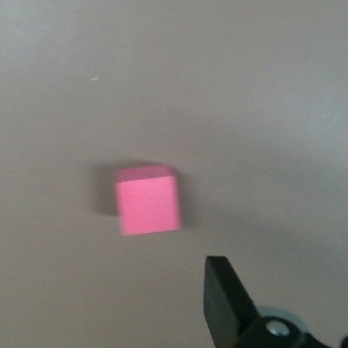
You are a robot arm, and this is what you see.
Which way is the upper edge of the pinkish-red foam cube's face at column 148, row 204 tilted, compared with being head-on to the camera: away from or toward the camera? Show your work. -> Normal (right, down, forward): (0.06, 0.21, -0.98)
Result: Toward the camera
